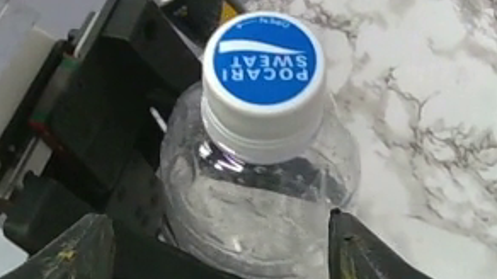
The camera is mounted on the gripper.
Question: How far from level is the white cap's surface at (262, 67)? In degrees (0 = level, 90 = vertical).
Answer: 43°

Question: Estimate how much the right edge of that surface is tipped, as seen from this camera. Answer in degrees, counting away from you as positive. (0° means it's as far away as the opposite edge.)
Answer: 4

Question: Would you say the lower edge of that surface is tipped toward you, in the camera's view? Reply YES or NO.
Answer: YES

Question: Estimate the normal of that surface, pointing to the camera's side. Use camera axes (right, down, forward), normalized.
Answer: [0.04, -0.35, -0.93]

